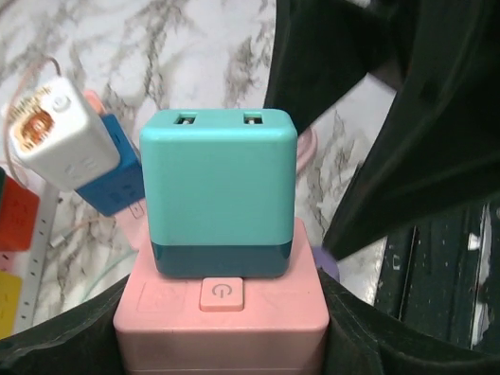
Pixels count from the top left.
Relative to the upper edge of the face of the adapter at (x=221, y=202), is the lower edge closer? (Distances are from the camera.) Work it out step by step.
Normal (right, down, forward): x=0.03, y=0.38, z=-0.92
Result: no
